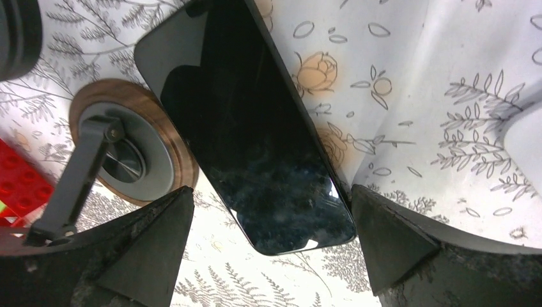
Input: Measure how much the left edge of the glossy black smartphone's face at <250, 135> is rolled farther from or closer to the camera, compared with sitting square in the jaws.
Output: 16 degrees farther from the camera.
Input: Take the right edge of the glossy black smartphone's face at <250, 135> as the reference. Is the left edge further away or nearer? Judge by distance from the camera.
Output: Further away.
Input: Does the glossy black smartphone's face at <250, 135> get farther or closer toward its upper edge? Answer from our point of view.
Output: Closer.
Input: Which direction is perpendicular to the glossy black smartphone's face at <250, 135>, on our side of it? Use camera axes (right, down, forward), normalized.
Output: [-0.29, 0.47, -0.84]
